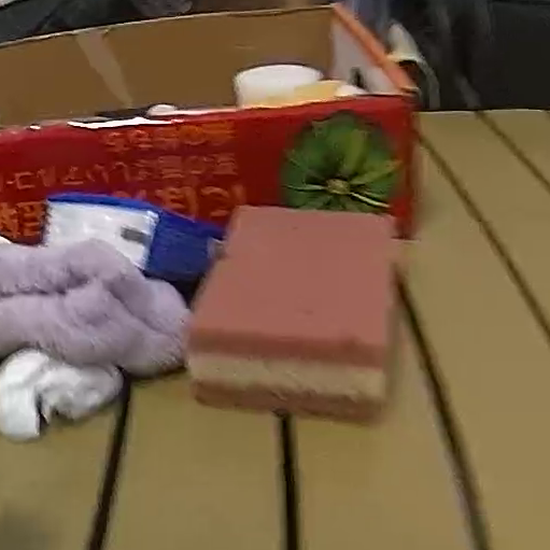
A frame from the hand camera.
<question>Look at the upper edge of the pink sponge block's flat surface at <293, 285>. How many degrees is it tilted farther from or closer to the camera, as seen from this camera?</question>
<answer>farther from the camera by 59 degrees</answer>
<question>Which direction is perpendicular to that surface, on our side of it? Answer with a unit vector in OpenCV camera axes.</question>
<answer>(-0.03, -0.86, -0.51)</answer>
